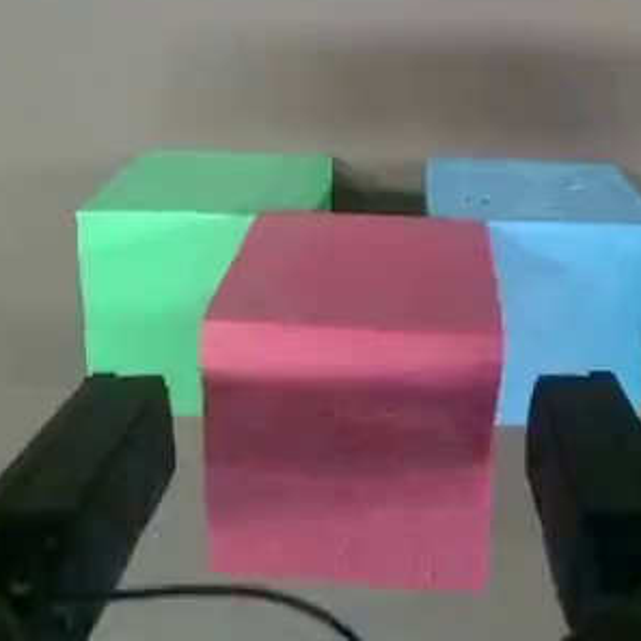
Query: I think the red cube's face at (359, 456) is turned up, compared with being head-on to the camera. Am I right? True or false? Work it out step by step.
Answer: Normal (right, down, forward): (-0.09, 0.43, -0.90)
Result: False
